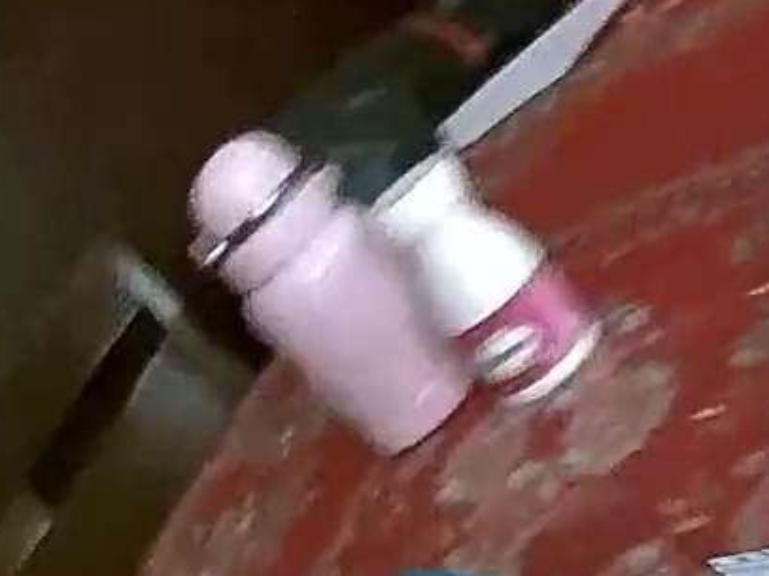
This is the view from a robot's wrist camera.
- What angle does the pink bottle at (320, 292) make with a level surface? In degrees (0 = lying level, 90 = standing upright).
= 85°.
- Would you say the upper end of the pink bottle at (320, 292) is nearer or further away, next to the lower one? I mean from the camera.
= Nearer.
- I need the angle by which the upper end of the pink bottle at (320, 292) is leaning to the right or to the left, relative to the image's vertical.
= 37° left.
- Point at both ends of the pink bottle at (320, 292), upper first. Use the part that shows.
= (216, 150) and (431, 432)
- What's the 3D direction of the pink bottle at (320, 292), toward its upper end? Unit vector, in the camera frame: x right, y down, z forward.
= x=-0.62, y=-0.77, z=-0.17
